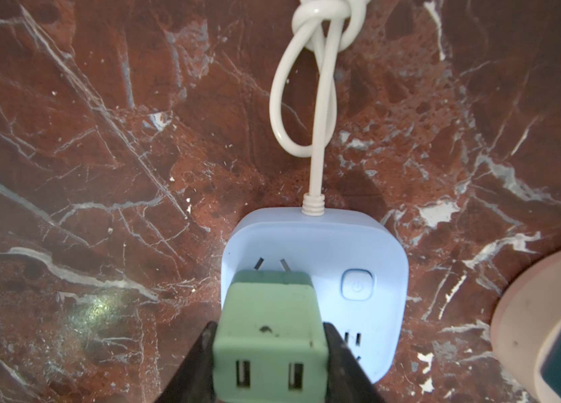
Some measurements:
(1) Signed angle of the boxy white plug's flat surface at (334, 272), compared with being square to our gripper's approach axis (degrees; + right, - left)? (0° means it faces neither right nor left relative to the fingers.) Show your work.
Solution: Normal (right, down, forward): (-0.01, 0.21, -0.98)
Fingers: (-0.06, -0.44, 0.89)
Result: -5
